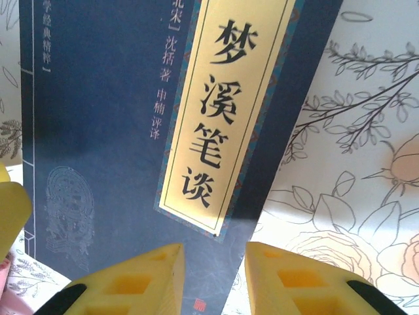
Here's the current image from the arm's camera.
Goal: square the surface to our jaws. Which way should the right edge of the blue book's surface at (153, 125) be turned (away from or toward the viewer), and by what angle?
Turn it away from the viewer by 22 deg.
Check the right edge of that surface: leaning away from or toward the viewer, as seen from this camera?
Toward the viewer.
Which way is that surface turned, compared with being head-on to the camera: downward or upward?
Downward.
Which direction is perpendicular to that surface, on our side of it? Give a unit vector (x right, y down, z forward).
x=-0.38, y=0.27, z=-0.88
